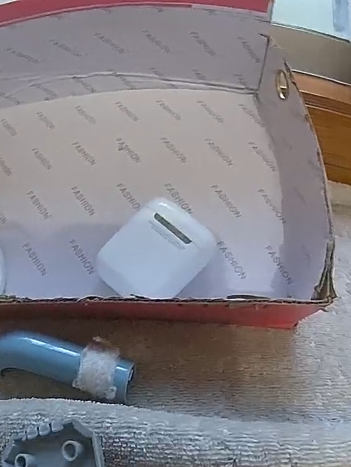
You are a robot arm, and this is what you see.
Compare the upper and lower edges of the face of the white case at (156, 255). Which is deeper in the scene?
Upper
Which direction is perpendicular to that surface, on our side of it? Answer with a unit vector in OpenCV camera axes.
x=-0.02, y=-0.33, z=-0.94
